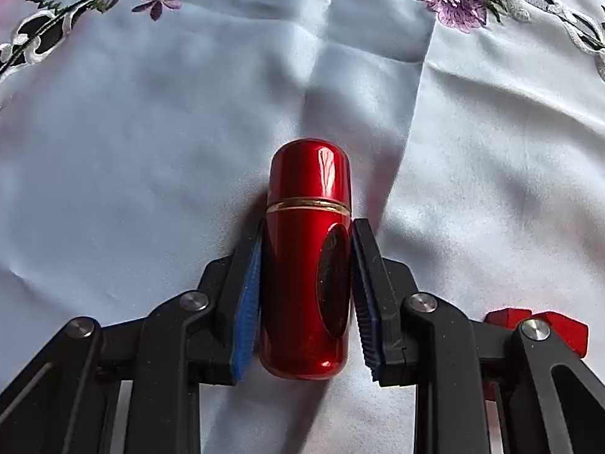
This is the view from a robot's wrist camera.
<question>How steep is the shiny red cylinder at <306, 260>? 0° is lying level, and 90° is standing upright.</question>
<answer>6 deg</answer>
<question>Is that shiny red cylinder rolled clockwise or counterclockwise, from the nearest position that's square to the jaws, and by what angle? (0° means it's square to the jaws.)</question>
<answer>3 deg clockwise</answer>
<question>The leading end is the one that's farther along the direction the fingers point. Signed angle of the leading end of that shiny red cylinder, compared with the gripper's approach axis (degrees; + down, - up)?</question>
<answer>-51</answer>
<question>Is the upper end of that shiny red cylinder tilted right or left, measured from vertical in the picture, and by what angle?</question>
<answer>2 deg right</answer>
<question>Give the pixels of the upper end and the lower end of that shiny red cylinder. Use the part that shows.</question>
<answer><311, 139> and <301, 379></answer>
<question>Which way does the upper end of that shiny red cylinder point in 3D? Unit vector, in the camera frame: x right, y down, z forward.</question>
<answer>(0.04, -0.98, 0.17)</answer>
